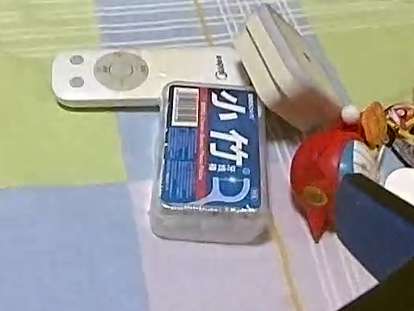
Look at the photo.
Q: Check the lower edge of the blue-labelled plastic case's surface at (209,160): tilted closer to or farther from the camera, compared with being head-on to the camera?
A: closer to the camera
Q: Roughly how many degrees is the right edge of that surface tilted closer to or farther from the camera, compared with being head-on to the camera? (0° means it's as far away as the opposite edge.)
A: 8° farther from the camera
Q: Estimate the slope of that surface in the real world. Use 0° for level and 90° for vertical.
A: 2°
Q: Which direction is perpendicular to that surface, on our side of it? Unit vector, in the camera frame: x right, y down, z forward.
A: [0.11, -0.57, -0.81]
